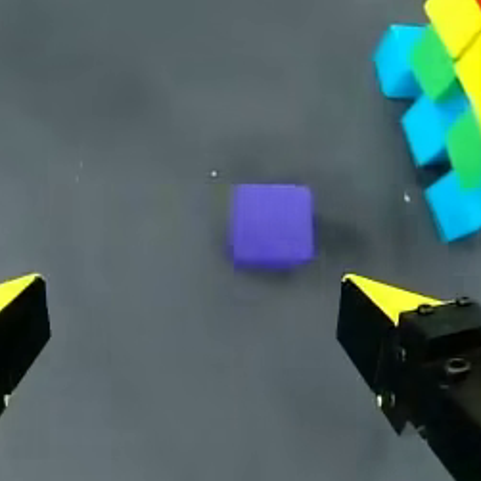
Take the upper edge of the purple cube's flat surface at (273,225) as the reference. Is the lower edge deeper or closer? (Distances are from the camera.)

closer

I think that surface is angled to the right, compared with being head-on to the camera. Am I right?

yes

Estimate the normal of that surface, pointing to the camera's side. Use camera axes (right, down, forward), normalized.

x=0.09, y=-0.21, z=-0.97

